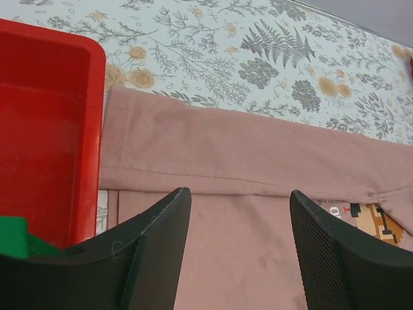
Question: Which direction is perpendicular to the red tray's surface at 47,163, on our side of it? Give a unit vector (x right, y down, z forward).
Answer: (0.31, -0.36, -0.88)

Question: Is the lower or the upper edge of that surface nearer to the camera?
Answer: lower

